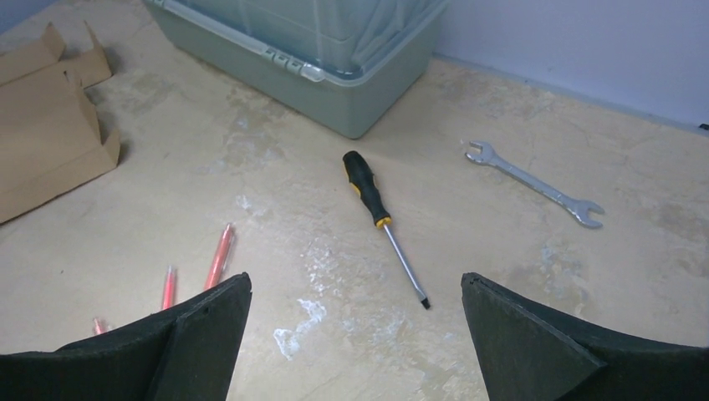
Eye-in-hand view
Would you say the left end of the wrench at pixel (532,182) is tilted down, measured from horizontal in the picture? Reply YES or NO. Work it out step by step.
Ends: left (468,145); right (603,223)
Result: NO
